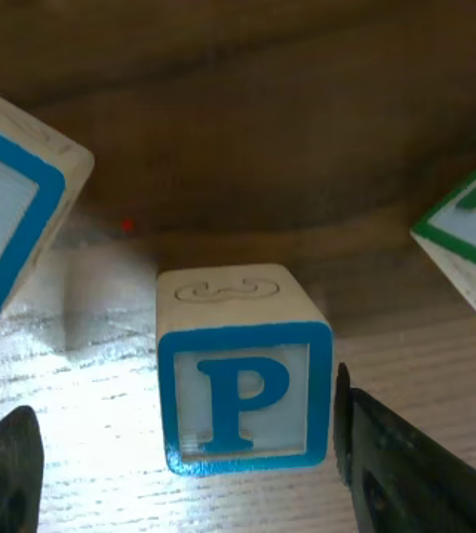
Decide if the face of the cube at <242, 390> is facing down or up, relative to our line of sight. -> Down.
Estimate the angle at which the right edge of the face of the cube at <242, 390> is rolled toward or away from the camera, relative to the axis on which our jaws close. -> 2° away.
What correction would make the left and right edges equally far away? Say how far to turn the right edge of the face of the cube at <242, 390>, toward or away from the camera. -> Turn it 10° toward the camera.
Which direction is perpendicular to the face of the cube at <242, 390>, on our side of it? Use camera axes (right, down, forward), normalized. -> x=0.14, y=0.27, z=-0.95
